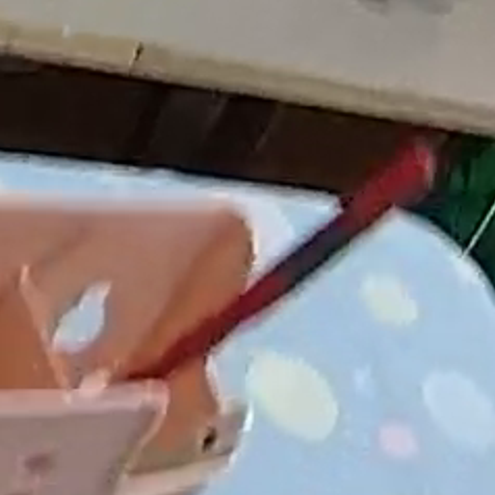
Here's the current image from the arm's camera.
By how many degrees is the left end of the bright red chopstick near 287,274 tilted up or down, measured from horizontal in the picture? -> 38 deg down.
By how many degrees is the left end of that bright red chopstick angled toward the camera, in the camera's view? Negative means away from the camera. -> -14
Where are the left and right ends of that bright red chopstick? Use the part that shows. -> 130,391 and 436,148
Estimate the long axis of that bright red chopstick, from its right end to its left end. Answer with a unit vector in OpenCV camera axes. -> x=-0.78, y=0.57, z=0.25
